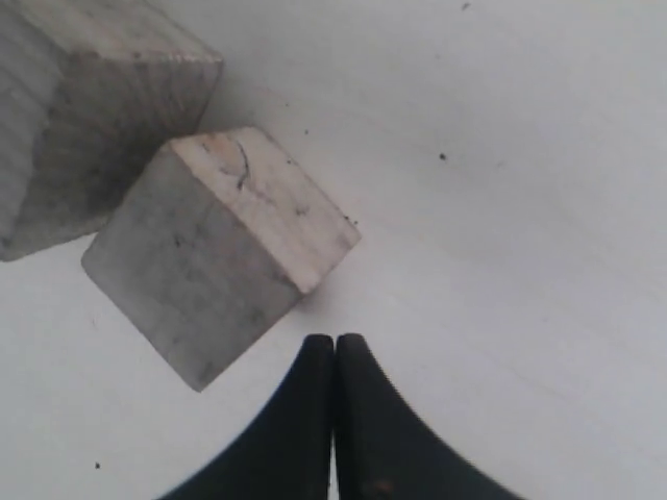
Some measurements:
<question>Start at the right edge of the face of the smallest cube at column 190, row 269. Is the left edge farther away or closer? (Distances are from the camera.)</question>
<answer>Farther away.</answer>
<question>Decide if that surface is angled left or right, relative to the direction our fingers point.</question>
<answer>Left.</answer>
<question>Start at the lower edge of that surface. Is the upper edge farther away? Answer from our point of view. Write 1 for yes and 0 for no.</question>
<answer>0</answer>
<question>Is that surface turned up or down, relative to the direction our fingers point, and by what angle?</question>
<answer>Up by 3°.</answer>
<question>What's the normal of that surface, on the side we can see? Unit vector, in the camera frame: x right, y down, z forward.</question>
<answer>(-0.32, 0.31, -0.90)</answer>
